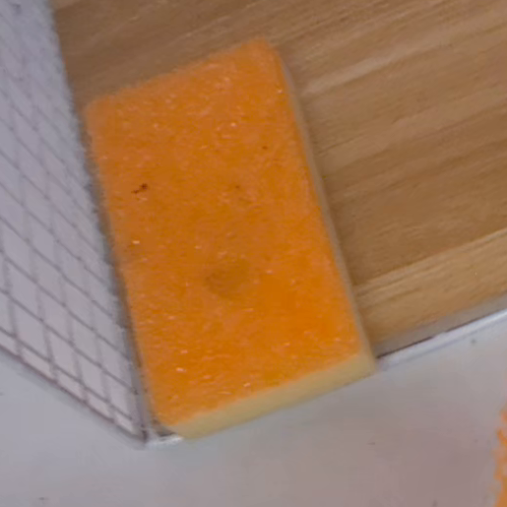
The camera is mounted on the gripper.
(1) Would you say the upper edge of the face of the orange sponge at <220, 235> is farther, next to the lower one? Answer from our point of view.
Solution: Yes
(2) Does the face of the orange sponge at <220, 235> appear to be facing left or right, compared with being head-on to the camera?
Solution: Left
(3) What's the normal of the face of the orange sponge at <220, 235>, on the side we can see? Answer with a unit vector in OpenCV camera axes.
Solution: (-0.39, -0.53, -0.75)
